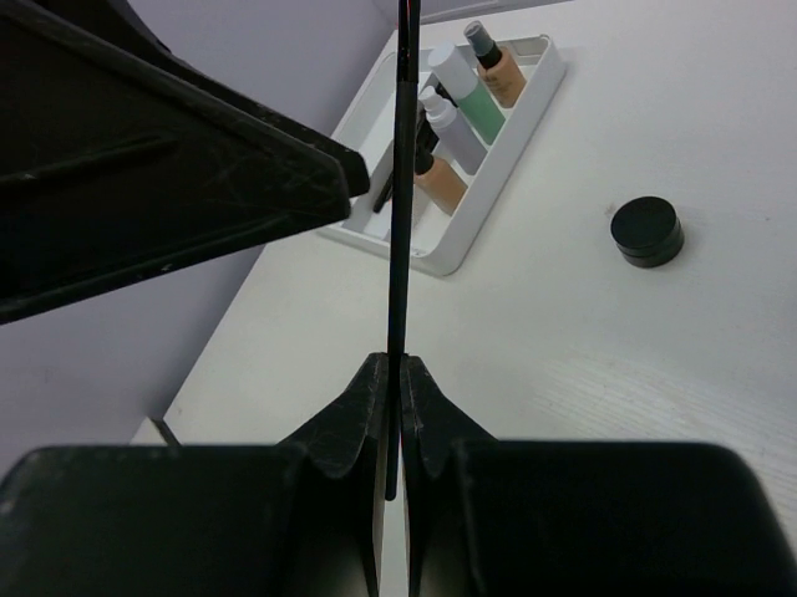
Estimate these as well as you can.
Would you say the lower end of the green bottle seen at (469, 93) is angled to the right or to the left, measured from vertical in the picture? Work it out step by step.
Ends: lower (499, 137); upper (437, 46)
Result: to the right

